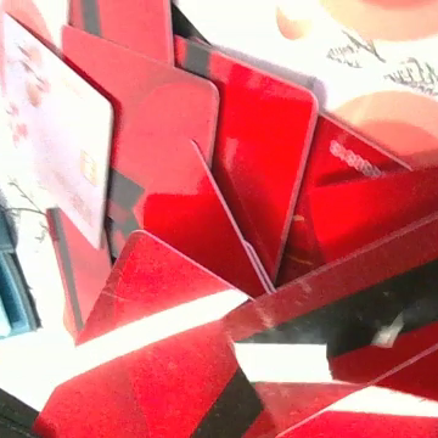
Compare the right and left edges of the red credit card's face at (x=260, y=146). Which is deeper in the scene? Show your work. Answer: Normal (right, down, forward): (-0.75, 0.12, -0.65)
Result: left
